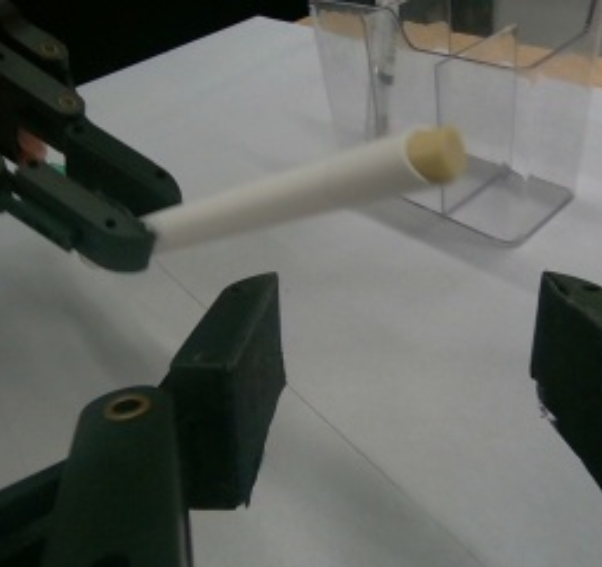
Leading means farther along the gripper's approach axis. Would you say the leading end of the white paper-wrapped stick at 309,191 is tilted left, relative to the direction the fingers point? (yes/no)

Yes.

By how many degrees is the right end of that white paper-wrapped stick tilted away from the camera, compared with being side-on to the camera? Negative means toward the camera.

-42

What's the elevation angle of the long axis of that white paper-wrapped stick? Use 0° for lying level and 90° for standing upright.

21°.

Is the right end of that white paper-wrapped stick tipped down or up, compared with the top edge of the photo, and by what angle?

Up by 16°.

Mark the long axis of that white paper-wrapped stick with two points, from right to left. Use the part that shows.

463,146 and 151,237

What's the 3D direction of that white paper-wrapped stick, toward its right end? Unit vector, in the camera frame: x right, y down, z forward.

(0.75, -0.12, -0.66)

